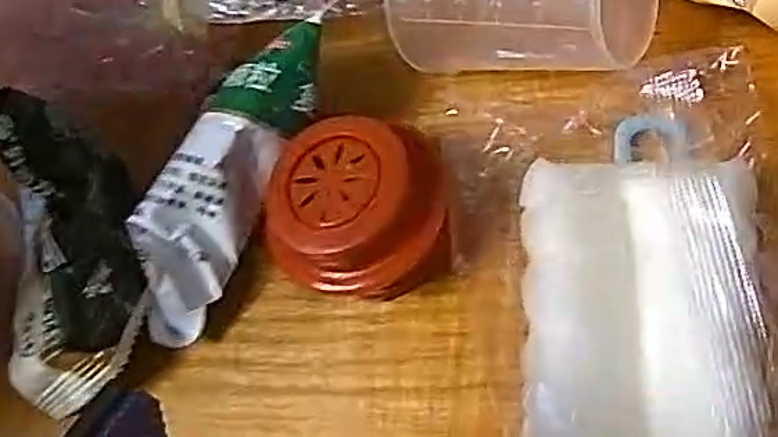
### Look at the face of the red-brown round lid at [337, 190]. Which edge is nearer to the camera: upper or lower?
lower

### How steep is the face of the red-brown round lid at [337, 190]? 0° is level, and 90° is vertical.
1°

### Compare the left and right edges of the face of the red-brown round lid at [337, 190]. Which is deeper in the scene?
left

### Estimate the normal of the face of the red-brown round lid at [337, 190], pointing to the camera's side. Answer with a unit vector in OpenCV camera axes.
x=-0.33, y=-0.40, z=-0.85

